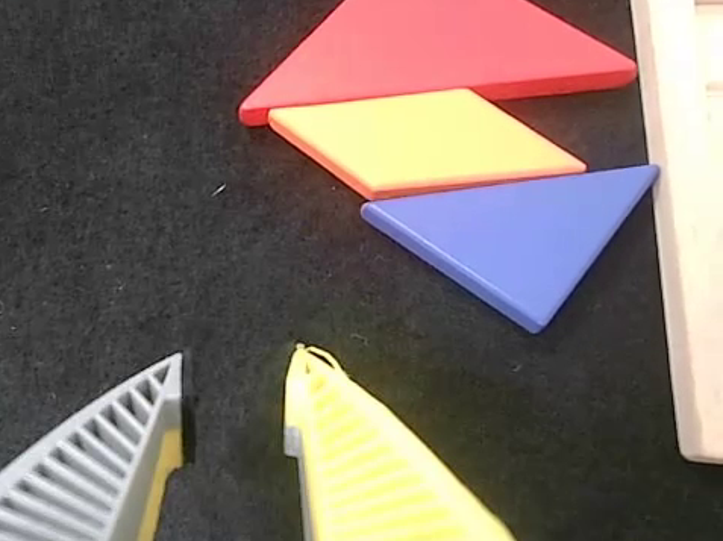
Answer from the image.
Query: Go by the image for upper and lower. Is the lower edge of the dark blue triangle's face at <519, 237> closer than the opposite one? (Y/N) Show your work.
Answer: Normal (right, down, forward): (0.05, -0.34, -0.94)
Result: Y
